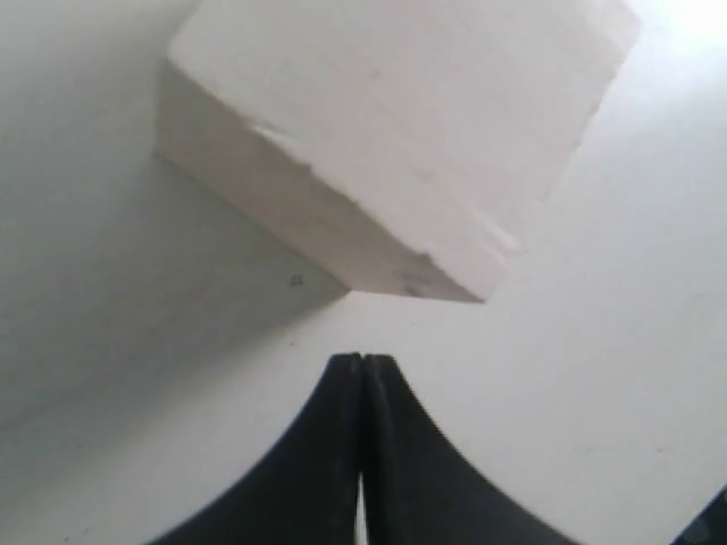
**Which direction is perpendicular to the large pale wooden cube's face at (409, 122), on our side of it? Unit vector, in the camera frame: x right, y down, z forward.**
x=0.37, y=0.03, z=-0.93

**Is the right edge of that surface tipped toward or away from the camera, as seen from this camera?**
Away from the camera

